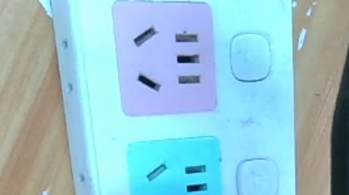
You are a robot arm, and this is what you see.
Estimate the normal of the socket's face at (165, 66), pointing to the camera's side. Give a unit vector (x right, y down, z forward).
x=0.37, y=-0.12, z=-0.92
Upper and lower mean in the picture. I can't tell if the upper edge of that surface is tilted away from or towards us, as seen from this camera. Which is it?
Away from us.
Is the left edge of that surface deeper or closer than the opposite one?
Closer.
